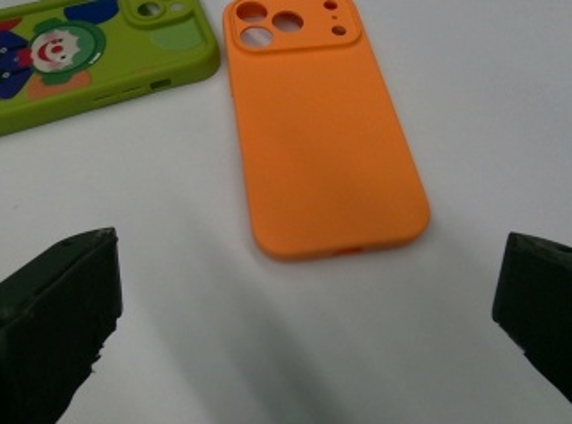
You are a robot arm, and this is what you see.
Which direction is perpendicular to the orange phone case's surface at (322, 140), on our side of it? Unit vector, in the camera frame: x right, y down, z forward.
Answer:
[0.05, -0.41, -0.91]
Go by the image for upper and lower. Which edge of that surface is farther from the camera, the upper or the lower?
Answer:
upper
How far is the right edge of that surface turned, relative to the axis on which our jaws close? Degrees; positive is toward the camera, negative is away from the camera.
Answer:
0
